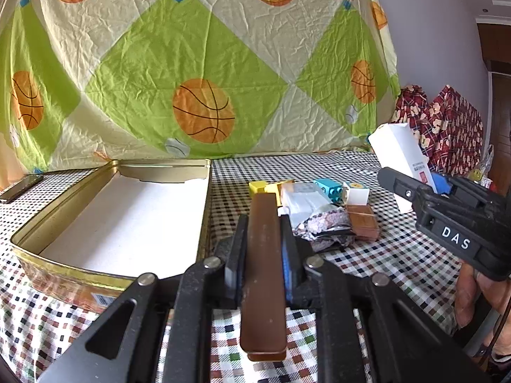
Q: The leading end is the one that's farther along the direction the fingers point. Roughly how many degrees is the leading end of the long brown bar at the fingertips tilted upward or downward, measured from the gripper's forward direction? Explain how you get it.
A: Ends: upper (262, 193); lower (263, 361)
Axis, lower to upper (right, down, forward): [0.03, -0.54, 0.84]
Fingers: [0.02, -0.37, 0.93]
Result: upward by 11 deg
